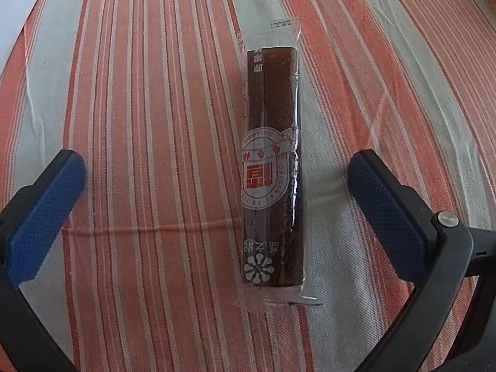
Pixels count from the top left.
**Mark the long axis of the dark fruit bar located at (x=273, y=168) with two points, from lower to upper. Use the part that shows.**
(x=269, y=287) and (x=270, y=47)

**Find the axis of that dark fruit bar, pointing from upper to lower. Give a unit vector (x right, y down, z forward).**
[-0.03, 0.98, -0.21]

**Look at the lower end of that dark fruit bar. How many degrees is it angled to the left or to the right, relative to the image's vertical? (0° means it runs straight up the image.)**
0°.

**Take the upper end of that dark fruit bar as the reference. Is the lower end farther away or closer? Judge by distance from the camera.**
Closer.

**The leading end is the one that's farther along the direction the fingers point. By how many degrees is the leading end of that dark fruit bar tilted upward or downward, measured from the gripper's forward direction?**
Up by 40°.

